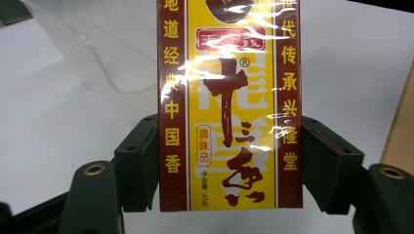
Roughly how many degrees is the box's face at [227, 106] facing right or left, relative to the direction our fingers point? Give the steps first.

Normal (right, down, forward): [0.03, 0.01, -1.00]
Fingers: [0.00, -0.30, 0.95]
Result: Right by 2°.

